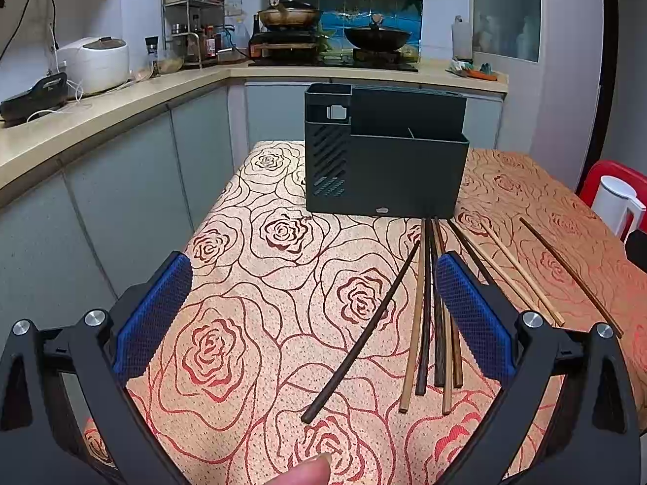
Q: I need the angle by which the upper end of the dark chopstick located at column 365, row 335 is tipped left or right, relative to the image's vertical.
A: 32° right
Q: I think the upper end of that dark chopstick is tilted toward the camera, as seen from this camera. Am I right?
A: No
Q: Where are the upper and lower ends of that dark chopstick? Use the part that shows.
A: column 418, row 241 and column 303, row 422
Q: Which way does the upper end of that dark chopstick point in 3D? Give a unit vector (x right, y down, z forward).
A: (0.52, -0.53, 0.67)
